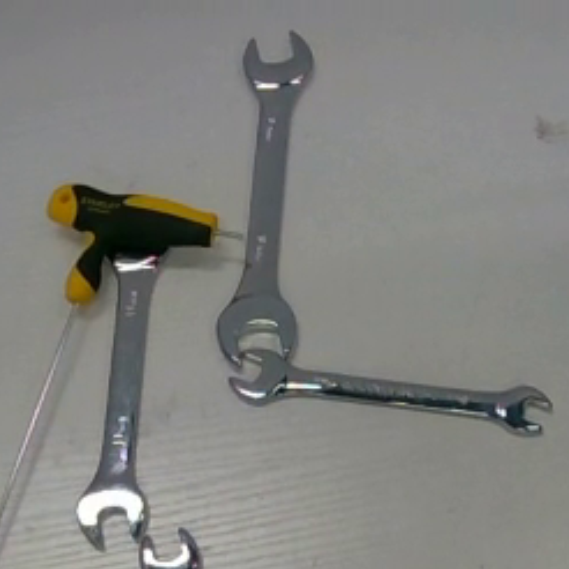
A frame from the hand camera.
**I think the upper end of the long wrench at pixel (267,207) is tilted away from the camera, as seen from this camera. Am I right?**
yes

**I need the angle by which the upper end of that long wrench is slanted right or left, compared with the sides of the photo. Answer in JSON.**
{"direction": "right", "degrees": 4}

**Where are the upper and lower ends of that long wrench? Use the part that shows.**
(280,30) and (255,364)

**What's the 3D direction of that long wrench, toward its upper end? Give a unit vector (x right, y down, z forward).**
(0.05, -0.86, 0.51)

